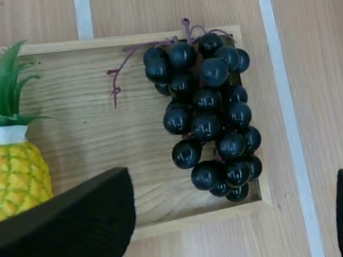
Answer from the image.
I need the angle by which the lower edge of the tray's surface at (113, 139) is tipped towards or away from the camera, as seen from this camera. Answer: towards by 3 deg
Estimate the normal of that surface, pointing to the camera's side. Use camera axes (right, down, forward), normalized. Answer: x=-0.03, y=-0.07, z=-1.00
